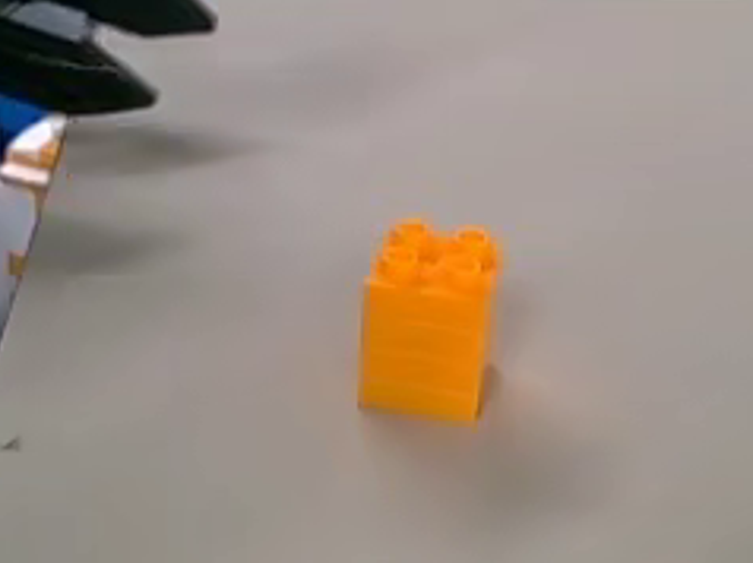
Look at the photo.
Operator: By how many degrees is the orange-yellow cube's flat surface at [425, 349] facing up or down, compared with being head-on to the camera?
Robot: 30° down
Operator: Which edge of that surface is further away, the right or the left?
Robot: left
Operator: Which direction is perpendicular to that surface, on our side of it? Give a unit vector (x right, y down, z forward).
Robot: x=-0.19, y=0.44, z=-0.88
